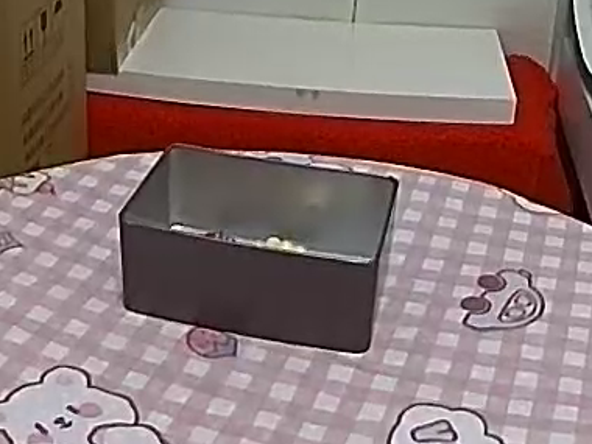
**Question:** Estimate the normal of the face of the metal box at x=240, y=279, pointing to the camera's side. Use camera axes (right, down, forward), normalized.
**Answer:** x=-0.20, y=0.54, z=-0.82

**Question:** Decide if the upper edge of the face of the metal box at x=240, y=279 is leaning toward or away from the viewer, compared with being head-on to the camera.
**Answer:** Toward.

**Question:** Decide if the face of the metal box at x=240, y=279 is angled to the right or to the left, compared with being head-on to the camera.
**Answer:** Left.

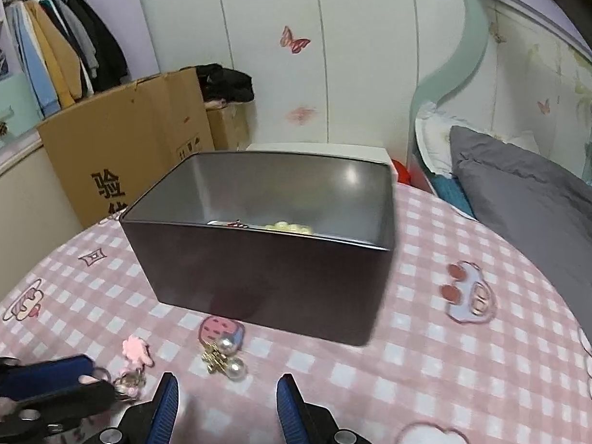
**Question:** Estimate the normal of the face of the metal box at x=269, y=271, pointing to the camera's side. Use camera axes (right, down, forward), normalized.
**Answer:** x=-0.22, y=0.55, z=-0.81

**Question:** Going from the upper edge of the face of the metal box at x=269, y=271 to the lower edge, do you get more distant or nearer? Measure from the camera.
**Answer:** More distant.

